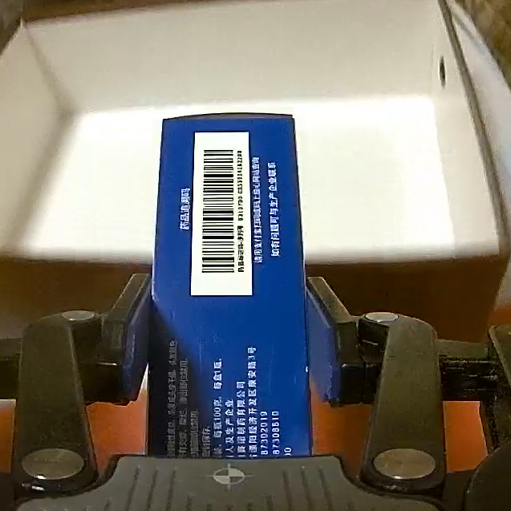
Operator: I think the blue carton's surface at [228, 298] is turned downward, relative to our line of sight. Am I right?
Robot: No.
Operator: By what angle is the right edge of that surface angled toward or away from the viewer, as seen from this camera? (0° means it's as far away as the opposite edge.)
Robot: Toward by 2°.
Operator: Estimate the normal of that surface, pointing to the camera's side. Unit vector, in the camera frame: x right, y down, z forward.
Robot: (0.00, -0.44, -0.90)
